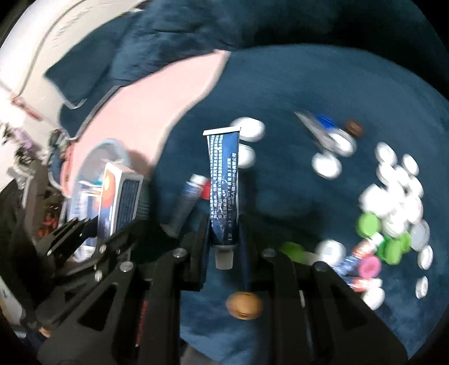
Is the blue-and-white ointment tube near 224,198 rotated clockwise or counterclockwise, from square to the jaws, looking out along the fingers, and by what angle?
CCW by 1°

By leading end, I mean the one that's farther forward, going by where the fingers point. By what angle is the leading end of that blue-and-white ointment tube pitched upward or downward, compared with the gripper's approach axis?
up by 68°

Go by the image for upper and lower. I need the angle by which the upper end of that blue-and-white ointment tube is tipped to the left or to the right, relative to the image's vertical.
left by 1°

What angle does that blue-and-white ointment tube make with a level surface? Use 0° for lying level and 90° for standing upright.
12°

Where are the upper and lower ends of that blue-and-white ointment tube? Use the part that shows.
223,126 and 225,269

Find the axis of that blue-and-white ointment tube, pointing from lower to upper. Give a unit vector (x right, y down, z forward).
x=-0.01, y=-0.99, z=0.13

